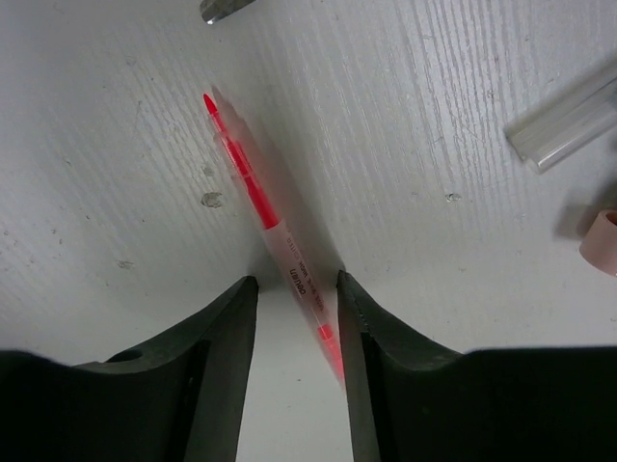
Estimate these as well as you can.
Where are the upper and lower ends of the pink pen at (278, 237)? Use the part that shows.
(206, 94) and (348, 378)

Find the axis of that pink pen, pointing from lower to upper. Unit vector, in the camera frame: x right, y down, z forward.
(-0.36, -0.81, -0.47)

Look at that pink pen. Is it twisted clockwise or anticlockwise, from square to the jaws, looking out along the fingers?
anticlockwise

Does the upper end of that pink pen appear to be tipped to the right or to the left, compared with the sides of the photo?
left

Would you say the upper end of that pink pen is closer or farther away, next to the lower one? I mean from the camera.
closer

